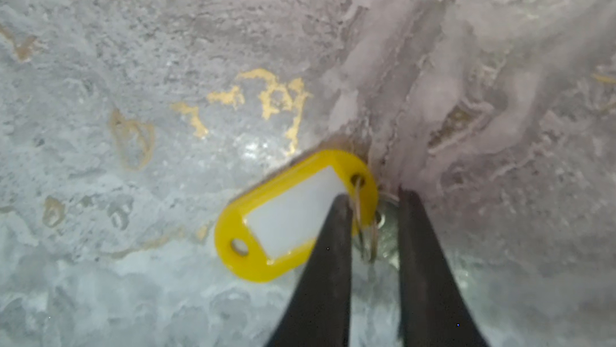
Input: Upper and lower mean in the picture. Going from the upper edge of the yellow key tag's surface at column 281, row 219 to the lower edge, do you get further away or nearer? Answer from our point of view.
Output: further away
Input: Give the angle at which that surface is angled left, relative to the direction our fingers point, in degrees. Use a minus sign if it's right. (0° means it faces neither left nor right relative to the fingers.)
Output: 7
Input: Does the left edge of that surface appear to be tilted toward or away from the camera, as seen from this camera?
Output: away
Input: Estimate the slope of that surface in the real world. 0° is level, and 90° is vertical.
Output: 0 degrees
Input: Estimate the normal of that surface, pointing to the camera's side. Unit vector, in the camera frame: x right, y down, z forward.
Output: [-0.26, 0.45, -0.85]
